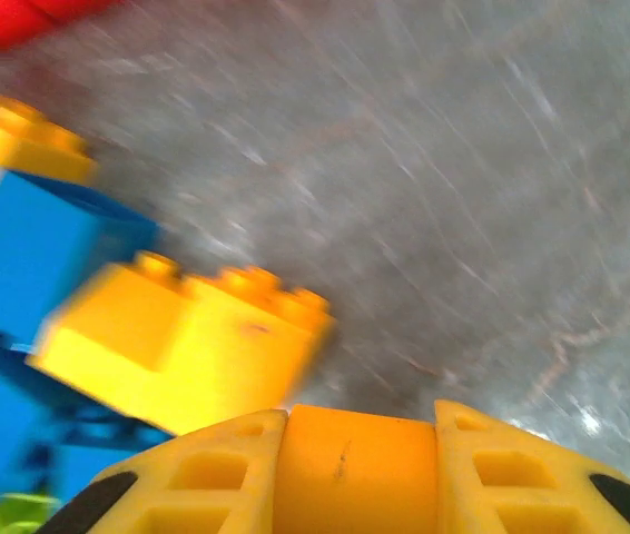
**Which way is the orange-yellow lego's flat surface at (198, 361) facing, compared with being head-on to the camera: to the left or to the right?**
left

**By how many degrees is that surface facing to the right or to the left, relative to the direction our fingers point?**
6 deg left

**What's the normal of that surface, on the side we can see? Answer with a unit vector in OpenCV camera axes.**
(-0.20, 0.01, -0.98)

